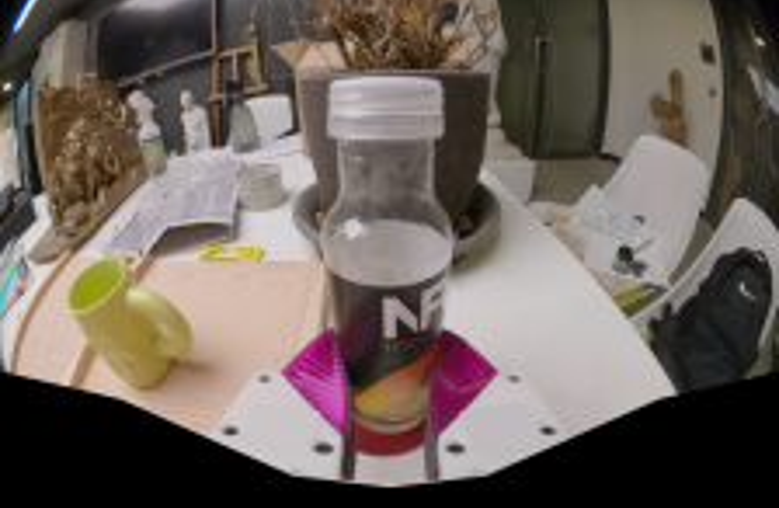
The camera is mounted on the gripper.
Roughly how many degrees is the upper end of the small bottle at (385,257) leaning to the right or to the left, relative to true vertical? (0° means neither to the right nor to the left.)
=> 0°.
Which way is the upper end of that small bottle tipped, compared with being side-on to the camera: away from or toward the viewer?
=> Toward the viewer.
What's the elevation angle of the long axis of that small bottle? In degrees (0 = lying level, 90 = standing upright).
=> 76°.
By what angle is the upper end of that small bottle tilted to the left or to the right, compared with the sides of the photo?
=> 2° to the left.
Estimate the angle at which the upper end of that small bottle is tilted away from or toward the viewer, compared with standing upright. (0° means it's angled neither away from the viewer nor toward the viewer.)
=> 14° away from the viewer.
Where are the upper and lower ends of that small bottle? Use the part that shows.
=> (380,77) and (392,433)
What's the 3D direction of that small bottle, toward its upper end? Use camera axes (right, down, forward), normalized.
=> (-0.03, -0.93, -0.38)
